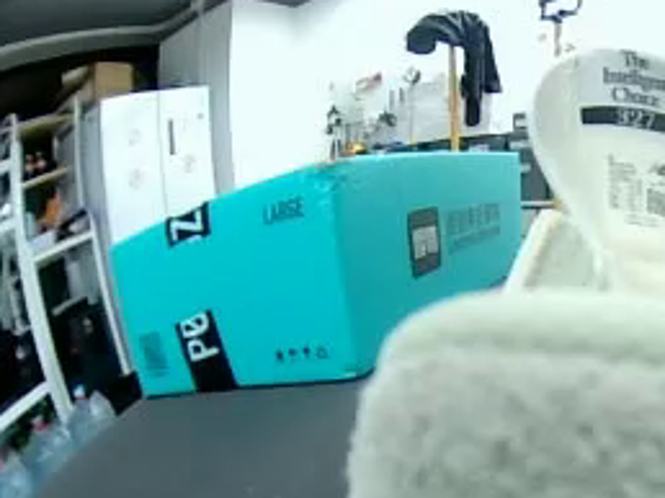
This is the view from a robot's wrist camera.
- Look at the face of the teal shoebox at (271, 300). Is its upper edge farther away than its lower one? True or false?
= false
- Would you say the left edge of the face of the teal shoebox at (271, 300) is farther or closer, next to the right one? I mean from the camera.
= farther
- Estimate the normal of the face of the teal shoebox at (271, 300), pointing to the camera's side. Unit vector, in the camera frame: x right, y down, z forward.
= [-0.55, 0.20, -0.81]
